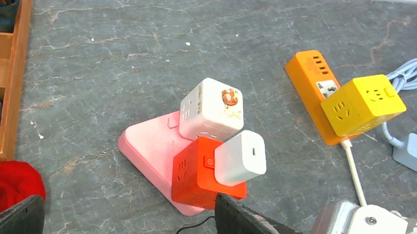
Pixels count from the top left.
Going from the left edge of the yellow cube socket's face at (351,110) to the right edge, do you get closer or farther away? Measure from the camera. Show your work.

Normal (right, down, forward): [-0.86, 0.15, -0.48]
Result: closer

